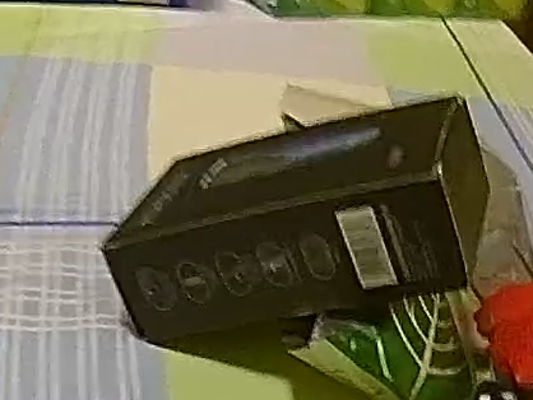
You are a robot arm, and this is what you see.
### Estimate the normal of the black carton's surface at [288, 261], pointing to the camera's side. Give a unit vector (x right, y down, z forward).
(-0.28, 0.40, -0.87)

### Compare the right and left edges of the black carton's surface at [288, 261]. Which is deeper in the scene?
Left

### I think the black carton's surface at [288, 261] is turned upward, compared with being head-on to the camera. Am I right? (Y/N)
N

